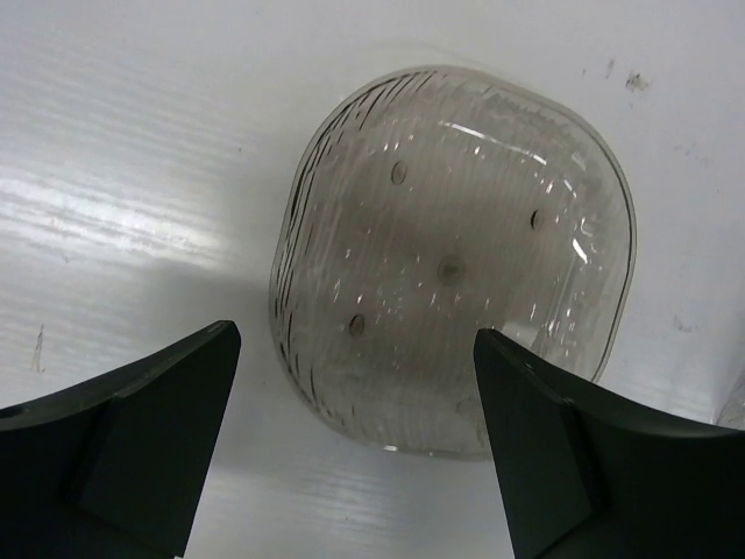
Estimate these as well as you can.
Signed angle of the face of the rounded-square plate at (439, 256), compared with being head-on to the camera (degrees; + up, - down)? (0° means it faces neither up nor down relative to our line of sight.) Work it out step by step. Normal (right, down, forward): (0.25, 0.11, -0.96)
Result: -4
